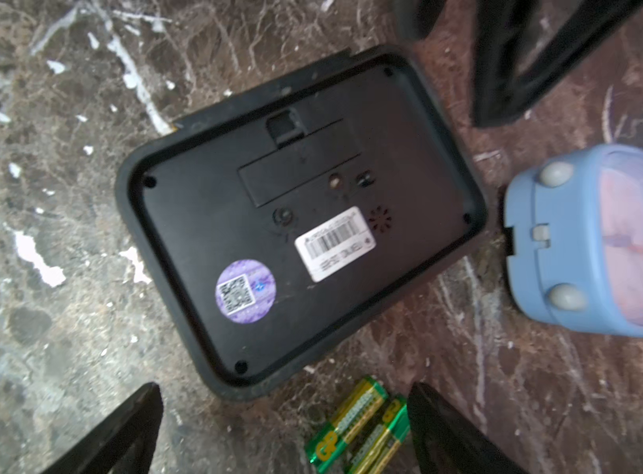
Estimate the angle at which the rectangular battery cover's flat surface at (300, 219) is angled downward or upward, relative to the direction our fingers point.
34° up
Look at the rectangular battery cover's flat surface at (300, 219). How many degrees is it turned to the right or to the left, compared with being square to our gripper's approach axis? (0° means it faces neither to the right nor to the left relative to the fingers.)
11° right
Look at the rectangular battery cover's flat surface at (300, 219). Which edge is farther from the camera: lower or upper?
Upper
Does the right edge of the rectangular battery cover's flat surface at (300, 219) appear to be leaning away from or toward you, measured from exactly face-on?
Away
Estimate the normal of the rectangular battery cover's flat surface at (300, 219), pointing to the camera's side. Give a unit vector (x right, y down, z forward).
[0.29, -0.15, -0.95]
